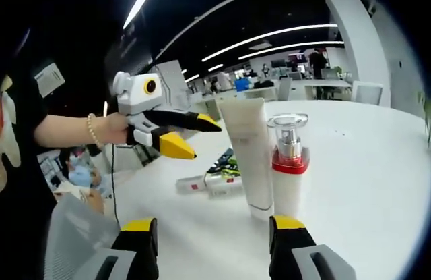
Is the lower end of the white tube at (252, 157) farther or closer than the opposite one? farther
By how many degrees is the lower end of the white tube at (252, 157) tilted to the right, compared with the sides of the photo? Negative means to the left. 11
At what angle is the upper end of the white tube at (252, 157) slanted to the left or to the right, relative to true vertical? right by 1 degree
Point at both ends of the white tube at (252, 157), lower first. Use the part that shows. (262, 220) and (238, 96)
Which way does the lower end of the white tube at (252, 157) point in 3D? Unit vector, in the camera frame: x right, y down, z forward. (0.28, 0.92, 0.27)
